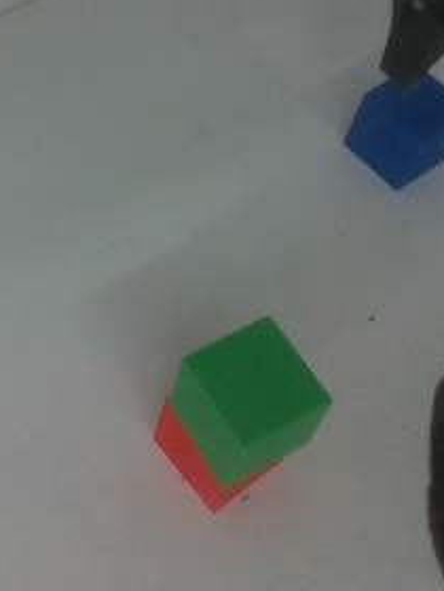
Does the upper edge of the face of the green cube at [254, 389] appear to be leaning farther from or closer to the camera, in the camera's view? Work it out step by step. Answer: Normal (right, down, forward): (0.12, -0.45, -0.89)
Result: farther from the camera
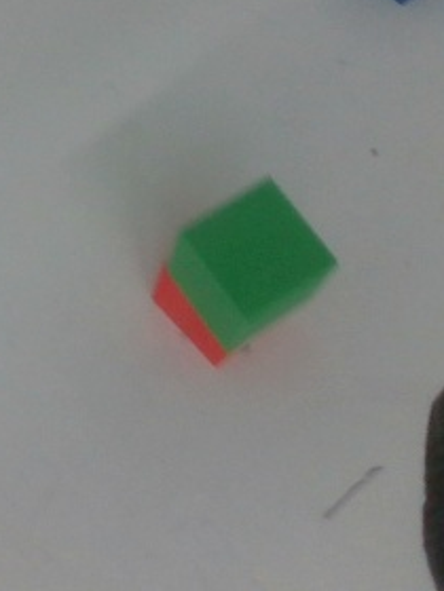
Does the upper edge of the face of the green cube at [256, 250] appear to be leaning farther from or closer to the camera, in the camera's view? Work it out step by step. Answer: Normal (right, down, forward): (0.12, -0.25, -0.96)
Result: farther from the camera
